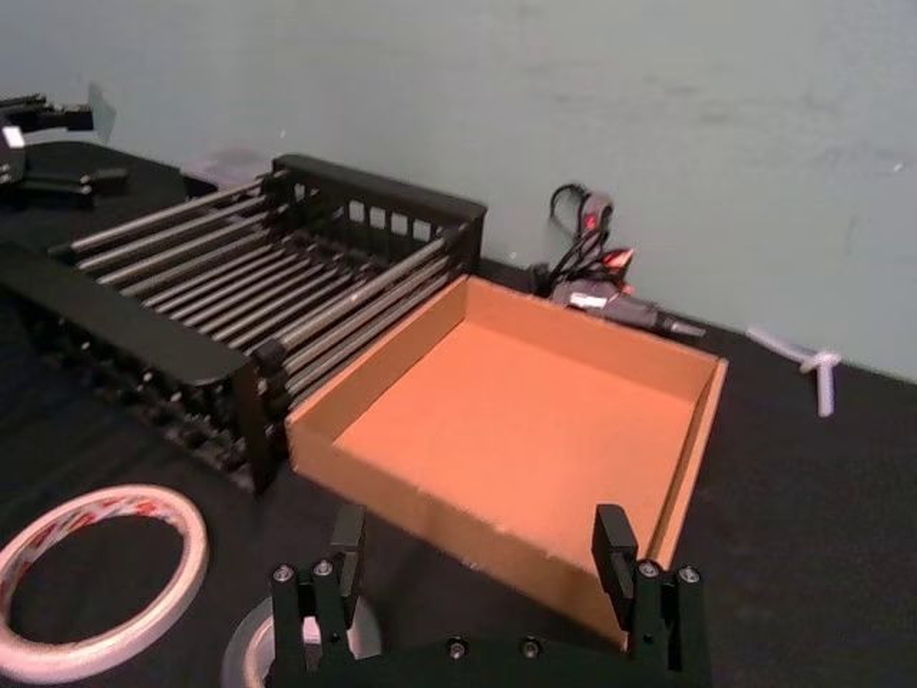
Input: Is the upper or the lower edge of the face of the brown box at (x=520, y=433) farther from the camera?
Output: the upper edge
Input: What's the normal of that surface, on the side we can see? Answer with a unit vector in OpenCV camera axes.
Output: (0.06, -0.82, -0.57)
